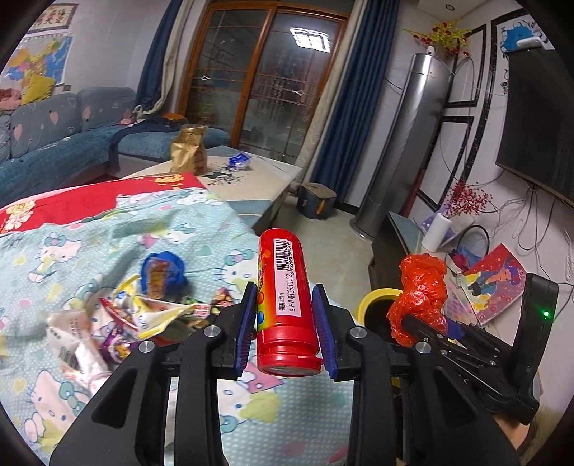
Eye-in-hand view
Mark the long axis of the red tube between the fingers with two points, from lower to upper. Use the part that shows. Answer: 288,377 and 280,228
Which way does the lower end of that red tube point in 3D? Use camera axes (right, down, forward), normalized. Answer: [0.05, 0.61, -0.79]
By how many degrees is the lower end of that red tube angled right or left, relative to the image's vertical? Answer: right by 3 deg
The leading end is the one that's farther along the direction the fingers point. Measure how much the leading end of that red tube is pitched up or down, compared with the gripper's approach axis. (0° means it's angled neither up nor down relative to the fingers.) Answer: up by 23 deg
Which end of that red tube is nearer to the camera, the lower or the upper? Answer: lower
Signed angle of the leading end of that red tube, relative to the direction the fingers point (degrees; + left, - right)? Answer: 3
